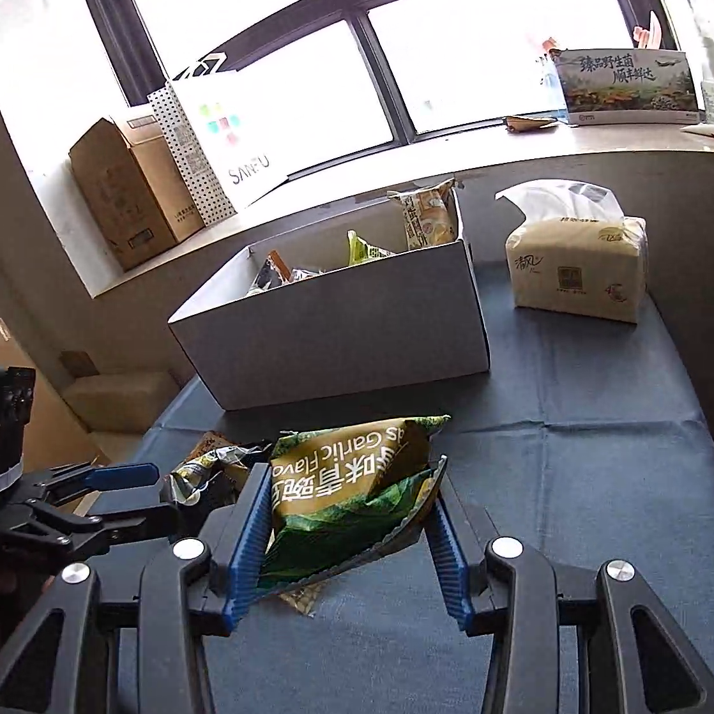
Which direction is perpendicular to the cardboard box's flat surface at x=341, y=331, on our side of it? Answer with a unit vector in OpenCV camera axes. (-0.18, 0.59, -0.79)
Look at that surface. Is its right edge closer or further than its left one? closer
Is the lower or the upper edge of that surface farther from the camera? lower
